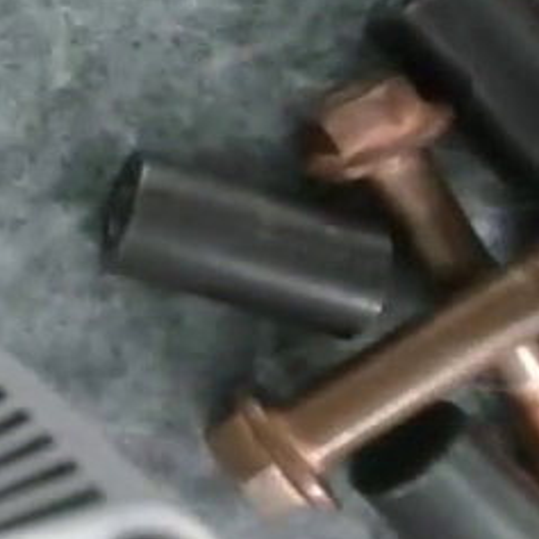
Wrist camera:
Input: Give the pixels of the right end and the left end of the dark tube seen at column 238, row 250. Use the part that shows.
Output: column 386, row 296 and column 105, row 208
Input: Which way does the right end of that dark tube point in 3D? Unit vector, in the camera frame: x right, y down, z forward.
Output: [0.92, 0.28, 0.27]
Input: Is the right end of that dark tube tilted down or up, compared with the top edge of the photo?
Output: Down
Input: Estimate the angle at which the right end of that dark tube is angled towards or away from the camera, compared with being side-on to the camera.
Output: 15° away
